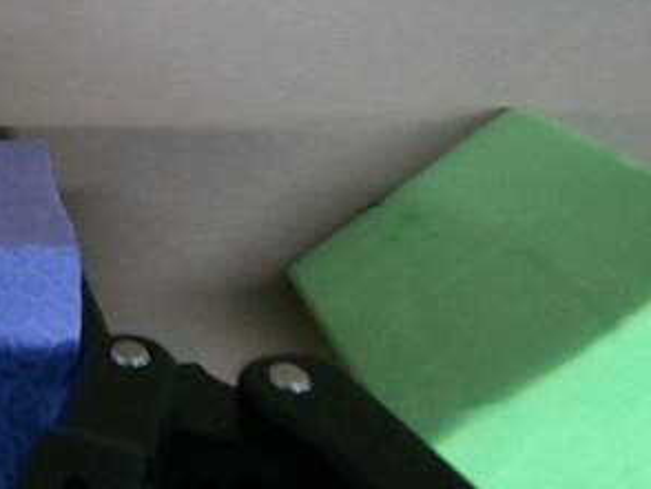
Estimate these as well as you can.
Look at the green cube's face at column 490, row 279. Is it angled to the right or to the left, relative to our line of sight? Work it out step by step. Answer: Normal (right, down, forward): [-0.53, -0.70, -0.48]
Result: To the left.
